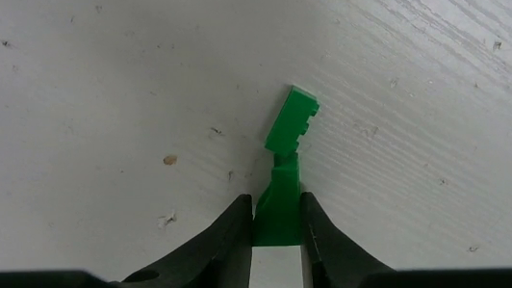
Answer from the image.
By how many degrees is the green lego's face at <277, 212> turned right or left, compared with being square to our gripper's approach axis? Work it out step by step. Normal (right, down, forward): x=-0.10, y=0.10, z=-0.99
Fingers: x=0.05, y=-0.75, z=0.66
Result: 0°
